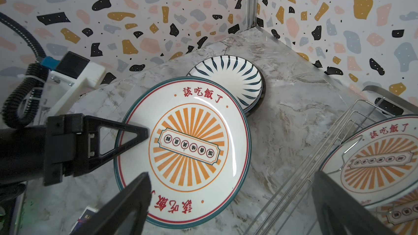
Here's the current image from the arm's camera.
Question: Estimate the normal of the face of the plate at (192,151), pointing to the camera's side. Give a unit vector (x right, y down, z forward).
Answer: [-0.08, -0.13, -0.99]

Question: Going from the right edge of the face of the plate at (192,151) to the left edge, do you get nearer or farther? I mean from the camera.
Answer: Farther.

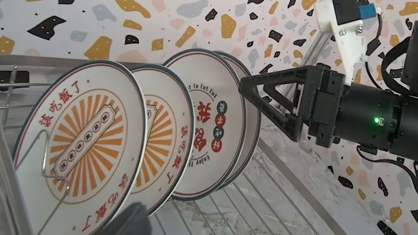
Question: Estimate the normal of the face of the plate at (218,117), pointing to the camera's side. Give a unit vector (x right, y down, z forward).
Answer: [-0.56, -0.06, -0.83]

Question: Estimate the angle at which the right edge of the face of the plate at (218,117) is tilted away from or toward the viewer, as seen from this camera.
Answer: 32° toward.

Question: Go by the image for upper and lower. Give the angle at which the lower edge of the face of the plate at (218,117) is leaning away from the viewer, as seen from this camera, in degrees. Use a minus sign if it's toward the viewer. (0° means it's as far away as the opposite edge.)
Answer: -4

